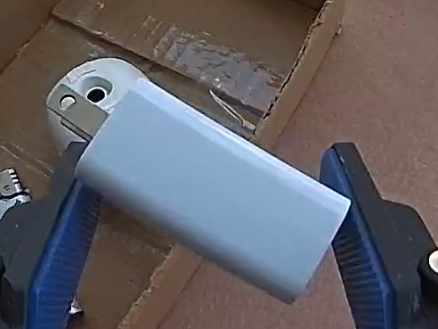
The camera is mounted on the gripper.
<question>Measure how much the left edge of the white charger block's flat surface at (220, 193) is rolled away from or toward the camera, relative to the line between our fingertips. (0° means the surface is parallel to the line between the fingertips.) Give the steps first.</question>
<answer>Normal (right, down, forward): (0.02, -0.17, -0.98)
Line between the fingertips: (1.00, 0.00, 0.02)
Result: 0 degrees</answer>
